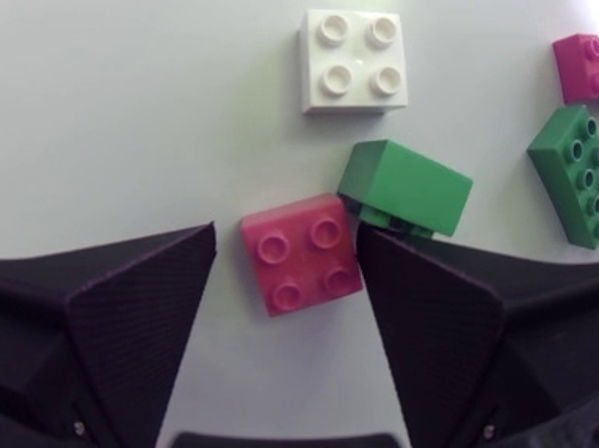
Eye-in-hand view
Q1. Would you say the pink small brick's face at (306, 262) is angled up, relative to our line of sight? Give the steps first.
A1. Normal (right, down, forward): x=0.10, y=0.15, z=-0.98
Result: No

